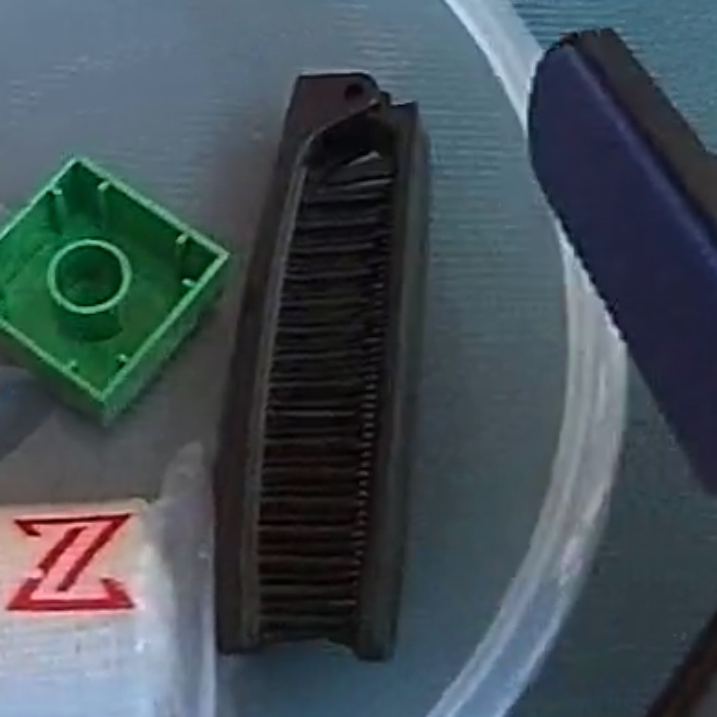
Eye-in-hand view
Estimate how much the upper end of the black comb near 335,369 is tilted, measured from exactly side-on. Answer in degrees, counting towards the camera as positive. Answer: -19
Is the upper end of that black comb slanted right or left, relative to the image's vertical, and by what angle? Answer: right by 7°
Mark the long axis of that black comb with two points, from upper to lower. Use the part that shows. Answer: 364,74 and 288,657
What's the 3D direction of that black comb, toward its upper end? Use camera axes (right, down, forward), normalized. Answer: [0.08, -0.95, 0.31]
